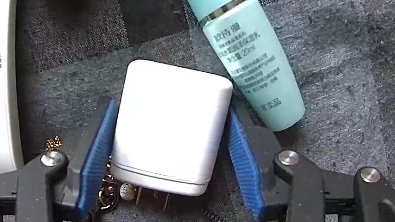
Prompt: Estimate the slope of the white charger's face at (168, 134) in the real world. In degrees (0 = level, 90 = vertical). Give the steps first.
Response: Normal (right, down, forward): [0.07, 0.14, -0.99]
Up: [0.06, 0.17, -0.98]
Result: 2°

